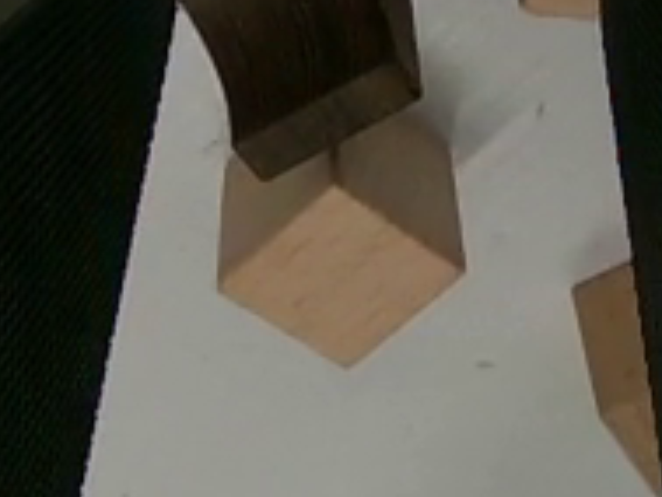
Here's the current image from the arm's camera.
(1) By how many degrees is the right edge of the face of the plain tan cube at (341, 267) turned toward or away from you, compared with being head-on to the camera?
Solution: 2° away
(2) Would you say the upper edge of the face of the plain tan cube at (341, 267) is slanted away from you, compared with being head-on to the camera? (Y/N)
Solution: N
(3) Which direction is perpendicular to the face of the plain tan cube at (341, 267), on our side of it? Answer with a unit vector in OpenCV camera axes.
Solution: [0.02, 0.69, -0.72]
